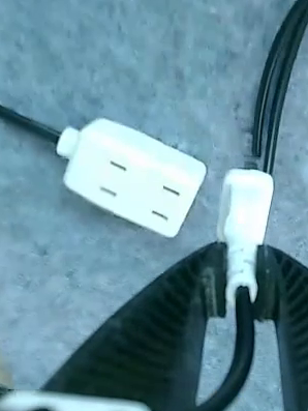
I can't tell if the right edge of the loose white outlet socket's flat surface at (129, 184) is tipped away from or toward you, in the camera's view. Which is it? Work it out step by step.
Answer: Normal (right, down, forward): [-0.30, 0.35, -0.89]
Result: Toward me
